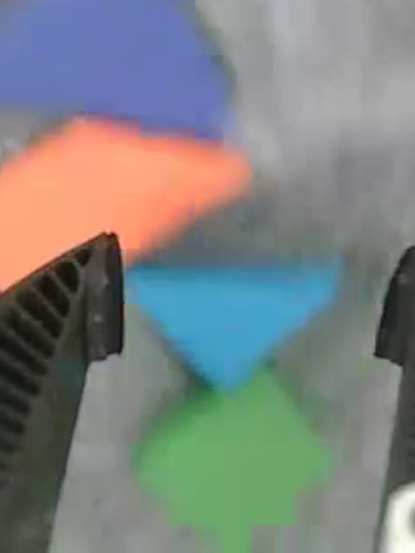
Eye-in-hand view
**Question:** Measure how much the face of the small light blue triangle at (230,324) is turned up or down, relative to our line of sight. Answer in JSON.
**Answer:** {"direction": "down", "degrees": 31}

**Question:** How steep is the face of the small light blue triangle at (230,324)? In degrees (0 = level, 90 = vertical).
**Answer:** 5 deg

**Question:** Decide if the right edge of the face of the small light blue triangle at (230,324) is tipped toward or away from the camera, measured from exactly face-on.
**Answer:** away

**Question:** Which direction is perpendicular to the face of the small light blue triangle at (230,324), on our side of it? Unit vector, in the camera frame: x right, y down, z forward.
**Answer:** (0.18, 0.46, -0.87)

